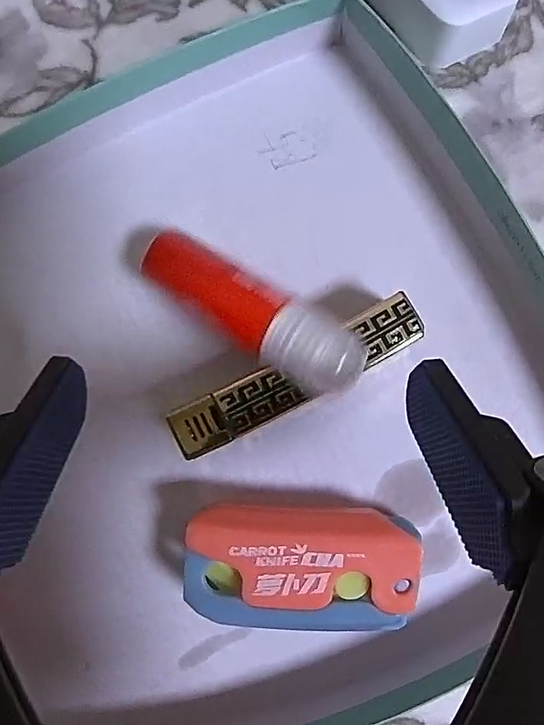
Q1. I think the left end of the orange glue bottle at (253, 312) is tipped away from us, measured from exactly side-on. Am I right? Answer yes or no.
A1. yes

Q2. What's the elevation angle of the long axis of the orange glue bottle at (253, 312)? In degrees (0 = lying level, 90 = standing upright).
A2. 11 degrees

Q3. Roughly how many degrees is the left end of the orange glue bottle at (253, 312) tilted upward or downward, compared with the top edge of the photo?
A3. 33 degrees up

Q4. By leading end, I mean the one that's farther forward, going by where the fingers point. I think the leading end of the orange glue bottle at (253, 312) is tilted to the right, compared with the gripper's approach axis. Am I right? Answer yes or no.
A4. no

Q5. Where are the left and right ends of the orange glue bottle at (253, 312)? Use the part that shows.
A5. (149, 243) and (358, 379)

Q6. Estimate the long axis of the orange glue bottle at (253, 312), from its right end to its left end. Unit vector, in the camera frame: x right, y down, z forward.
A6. (-0.80, -0.54, 0.26)

